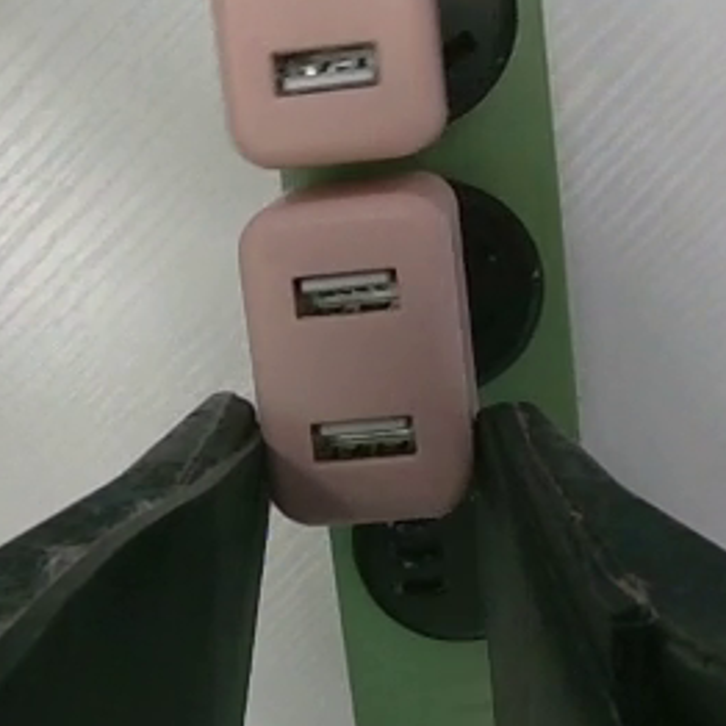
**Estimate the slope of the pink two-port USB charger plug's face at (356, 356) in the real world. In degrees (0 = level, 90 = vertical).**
3°

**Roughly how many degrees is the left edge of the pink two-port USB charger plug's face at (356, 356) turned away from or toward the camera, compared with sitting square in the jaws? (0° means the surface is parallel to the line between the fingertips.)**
1° away

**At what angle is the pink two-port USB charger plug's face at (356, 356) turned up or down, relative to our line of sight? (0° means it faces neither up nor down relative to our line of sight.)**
12° down

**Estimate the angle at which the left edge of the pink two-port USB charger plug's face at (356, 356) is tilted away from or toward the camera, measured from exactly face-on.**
3° away

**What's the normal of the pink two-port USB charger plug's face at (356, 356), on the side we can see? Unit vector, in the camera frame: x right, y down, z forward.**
(-0.04, 0.22, -0.98)

